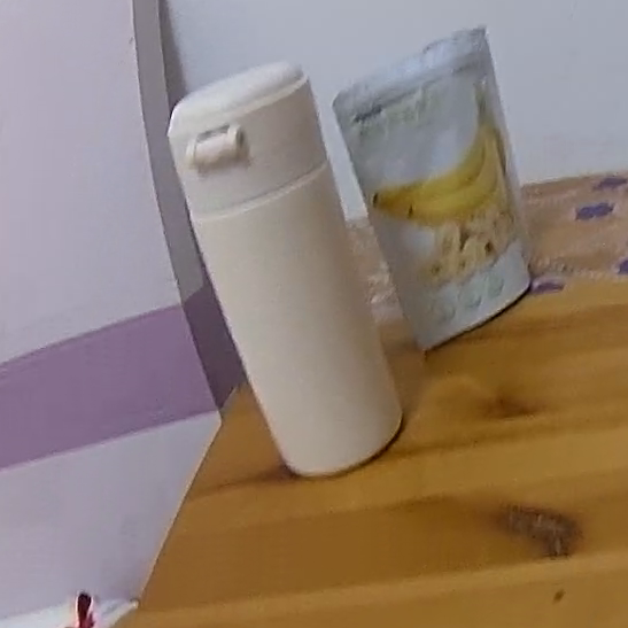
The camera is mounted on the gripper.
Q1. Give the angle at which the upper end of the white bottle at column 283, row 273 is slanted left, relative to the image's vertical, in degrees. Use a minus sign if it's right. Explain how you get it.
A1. Ends: upper column 229, row 77; lower column 354, row 466
Result: 18

